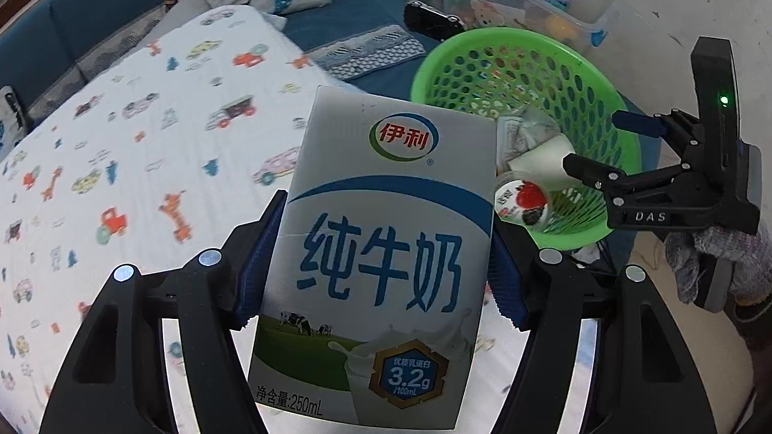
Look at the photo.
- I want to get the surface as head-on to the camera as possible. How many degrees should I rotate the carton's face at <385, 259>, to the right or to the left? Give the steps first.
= Normal (right, down, forward): [0.09, -0.21, -0.97]
Result: turn it 5 degrees to the left
